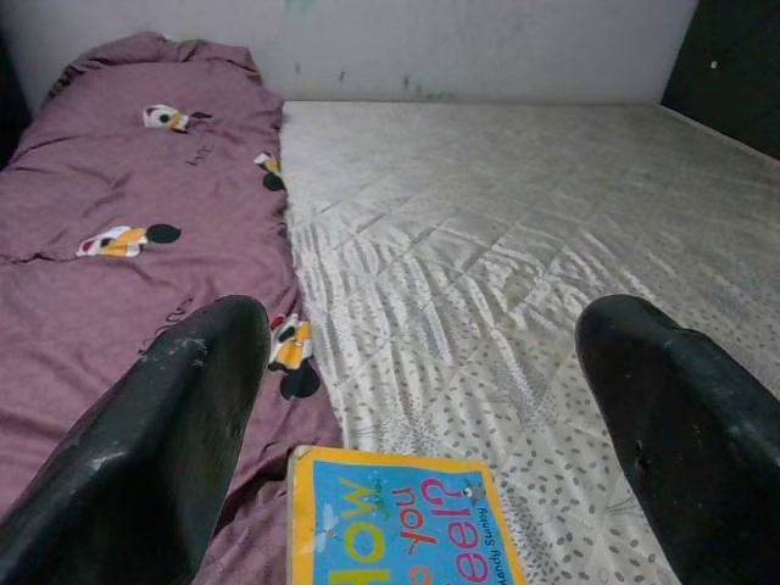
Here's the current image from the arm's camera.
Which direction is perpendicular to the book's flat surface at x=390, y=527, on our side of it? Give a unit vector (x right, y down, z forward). (0.33, -0.76, -0.56)
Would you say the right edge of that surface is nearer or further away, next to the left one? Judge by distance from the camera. further away
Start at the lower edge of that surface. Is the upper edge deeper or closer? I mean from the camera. deeper
